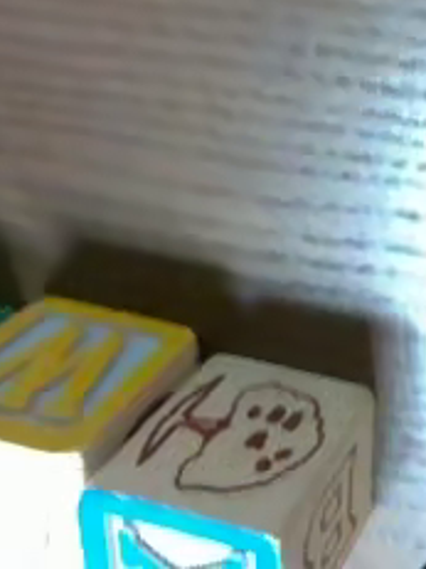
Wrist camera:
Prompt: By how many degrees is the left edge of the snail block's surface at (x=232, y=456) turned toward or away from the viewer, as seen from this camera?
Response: Away by 10°

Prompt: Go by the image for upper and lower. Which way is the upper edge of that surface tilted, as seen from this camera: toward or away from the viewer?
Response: Away

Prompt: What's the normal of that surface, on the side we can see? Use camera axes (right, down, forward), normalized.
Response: [-0.11, -0.81, -0.57]

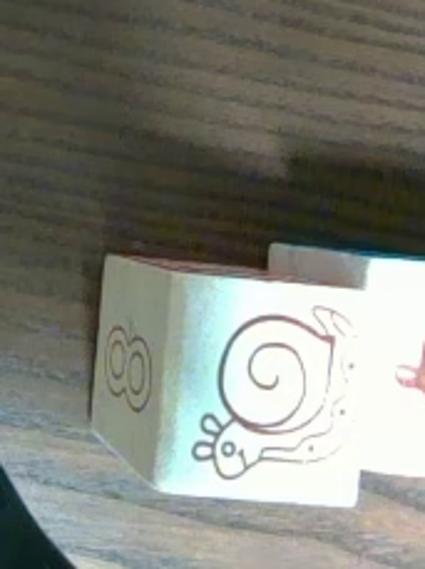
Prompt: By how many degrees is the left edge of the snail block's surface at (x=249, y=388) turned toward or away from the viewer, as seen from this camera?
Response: Toward by 31°

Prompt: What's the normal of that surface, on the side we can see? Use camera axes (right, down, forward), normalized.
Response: [0.47, 0.13, -0.87]

